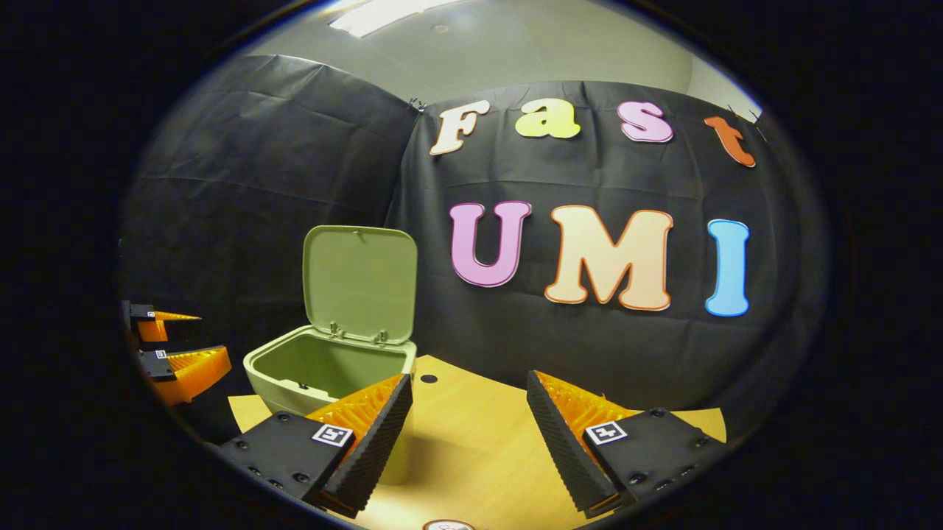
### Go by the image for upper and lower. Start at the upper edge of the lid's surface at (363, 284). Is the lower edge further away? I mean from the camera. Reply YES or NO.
YES

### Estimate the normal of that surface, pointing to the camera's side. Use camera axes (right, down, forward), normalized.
(0.11, 0.08, -0.99)

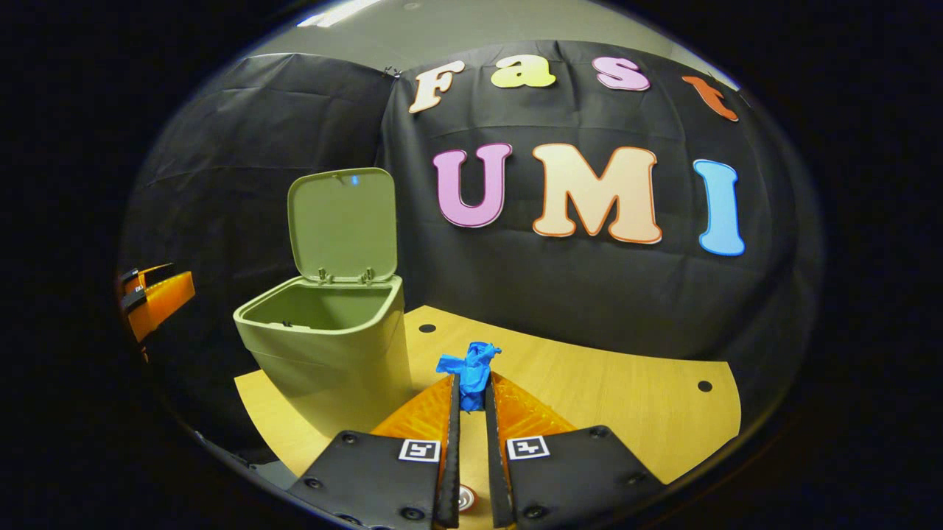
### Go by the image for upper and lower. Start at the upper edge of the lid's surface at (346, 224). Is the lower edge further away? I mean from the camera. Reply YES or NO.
YES

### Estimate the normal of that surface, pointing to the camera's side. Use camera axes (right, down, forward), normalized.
(0.08, 0.37, -0.93)

